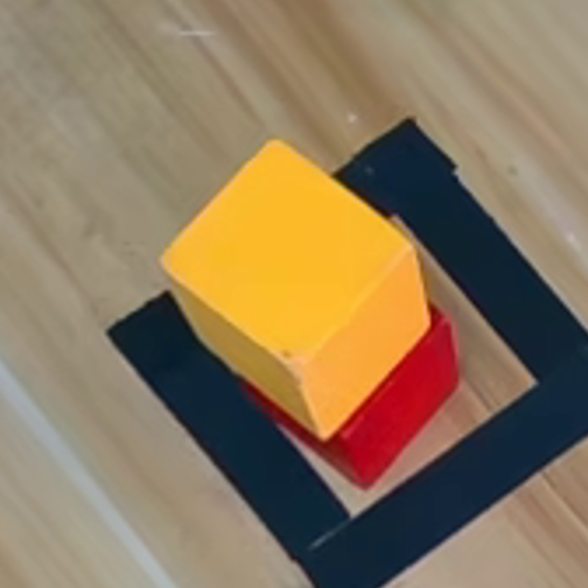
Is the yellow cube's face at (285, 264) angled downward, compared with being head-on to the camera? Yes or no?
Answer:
no
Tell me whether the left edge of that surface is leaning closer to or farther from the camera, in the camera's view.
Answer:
farther
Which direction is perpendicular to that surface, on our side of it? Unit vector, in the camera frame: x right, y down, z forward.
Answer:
[-0.18, -0.44, -0.88]
